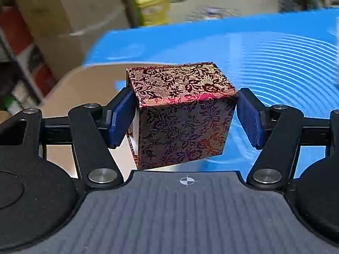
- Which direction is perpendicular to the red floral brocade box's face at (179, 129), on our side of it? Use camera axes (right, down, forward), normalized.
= (0.24, 0.66, -0.71)
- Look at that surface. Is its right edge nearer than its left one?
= no
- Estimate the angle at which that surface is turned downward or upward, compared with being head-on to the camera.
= 43° down
